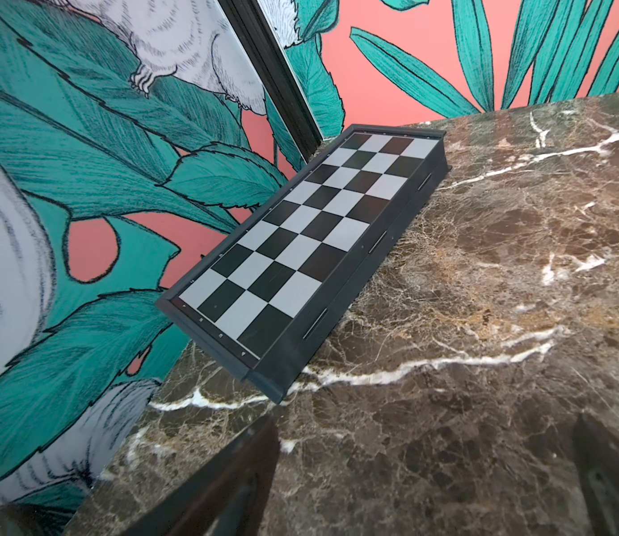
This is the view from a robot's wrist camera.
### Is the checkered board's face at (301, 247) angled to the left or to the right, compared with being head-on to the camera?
left

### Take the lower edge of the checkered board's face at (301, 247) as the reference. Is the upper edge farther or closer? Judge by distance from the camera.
farther

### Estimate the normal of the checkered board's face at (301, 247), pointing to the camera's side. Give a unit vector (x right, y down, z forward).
(-0.47, -0.63, -0.62)

